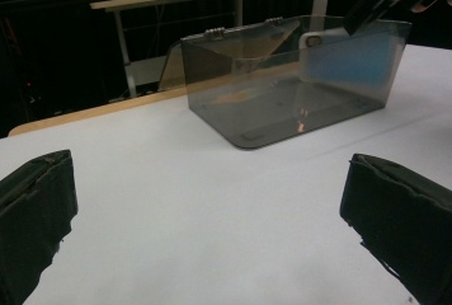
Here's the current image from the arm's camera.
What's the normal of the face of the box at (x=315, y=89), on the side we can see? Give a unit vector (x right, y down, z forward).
(0.48, 0.48, -0.74)
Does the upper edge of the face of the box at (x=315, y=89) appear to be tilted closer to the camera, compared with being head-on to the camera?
yes
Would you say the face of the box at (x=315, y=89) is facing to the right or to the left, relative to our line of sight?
right
